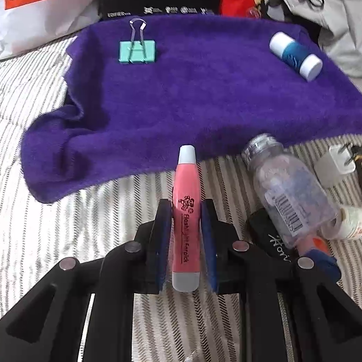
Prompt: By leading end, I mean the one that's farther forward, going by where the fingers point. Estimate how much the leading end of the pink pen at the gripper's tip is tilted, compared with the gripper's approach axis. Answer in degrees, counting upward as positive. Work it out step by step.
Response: Ends: upper (x=186, y=145); lower (x=186, y=292)
Axis, lower to upper (right, down, forward): [0.01, -0.97, 0.26]
Fingers: [0.01, -0.40, 0.92]
Result: 52

